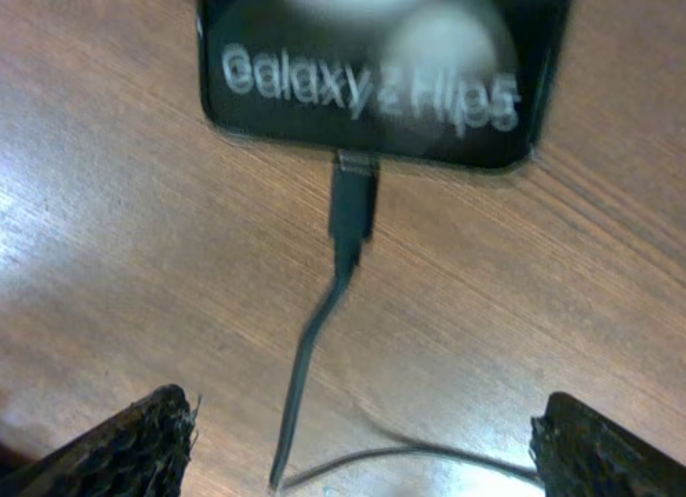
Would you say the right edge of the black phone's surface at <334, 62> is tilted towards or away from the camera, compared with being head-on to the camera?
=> Towards the camera.
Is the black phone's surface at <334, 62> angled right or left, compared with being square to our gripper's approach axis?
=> Left.
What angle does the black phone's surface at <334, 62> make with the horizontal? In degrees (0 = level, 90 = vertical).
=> 26 degrees.
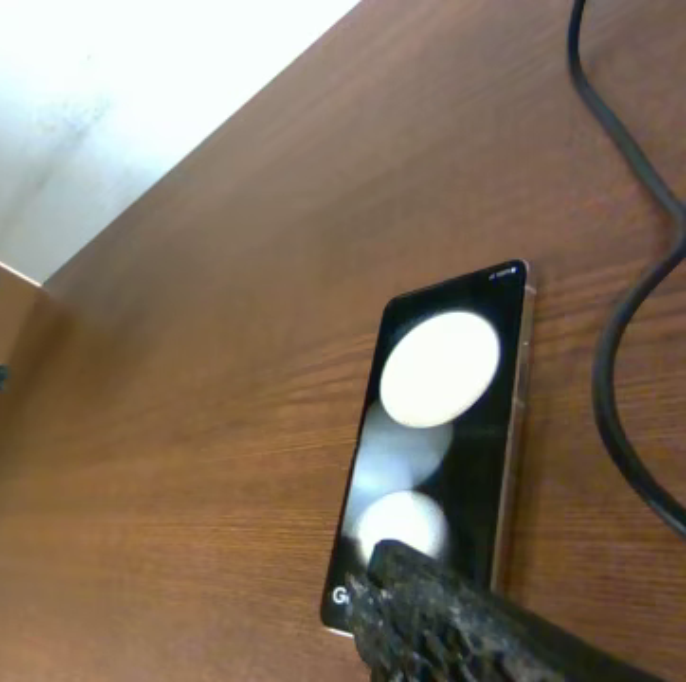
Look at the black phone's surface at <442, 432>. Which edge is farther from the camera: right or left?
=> The left edge.
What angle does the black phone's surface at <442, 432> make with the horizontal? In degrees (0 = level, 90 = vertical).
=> 2 degrees.
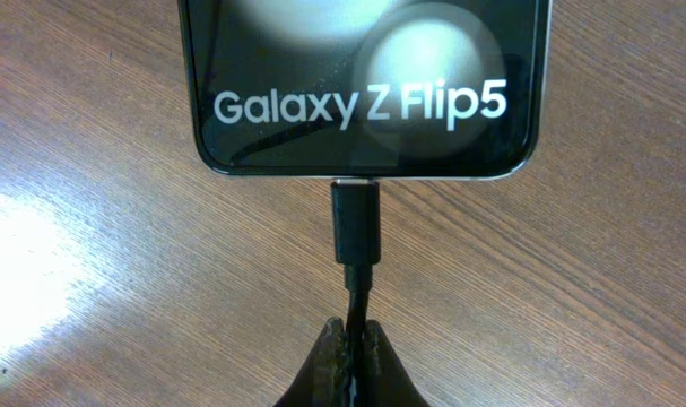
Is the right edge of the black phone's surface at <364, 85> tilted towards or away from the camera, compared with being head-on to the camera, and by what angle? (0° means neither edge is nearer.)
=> 7 degrees towards the camera.
